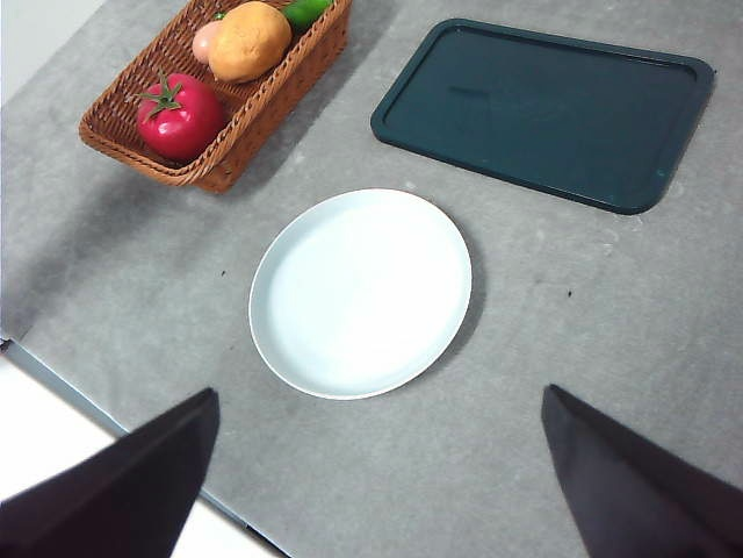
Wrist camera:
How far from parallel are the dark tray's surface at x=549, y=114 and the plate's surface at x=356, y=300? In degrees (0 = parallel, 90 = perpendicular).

1 degree.

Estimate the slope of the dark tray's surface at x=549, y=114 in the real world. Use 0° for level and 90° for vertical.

1 degree.

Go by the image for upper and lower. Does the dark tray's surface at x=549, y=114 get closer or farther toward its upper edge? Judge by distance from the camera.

Farther.

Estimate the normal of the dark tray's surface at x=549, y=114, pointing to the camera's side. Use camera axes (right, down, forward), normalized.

(-0.27, -0.45, -0.85)

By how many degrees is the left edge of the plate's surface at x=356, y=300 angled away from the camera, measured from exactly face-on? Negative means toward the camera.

20

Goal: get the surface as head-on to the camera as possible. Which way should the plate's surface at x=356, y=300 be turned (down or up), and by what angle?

Turn it 25 degrees down.

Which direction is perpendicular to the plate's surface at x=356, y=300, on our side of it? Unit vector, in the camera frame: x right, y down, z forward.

(-0.28, -0.44, -0.85)

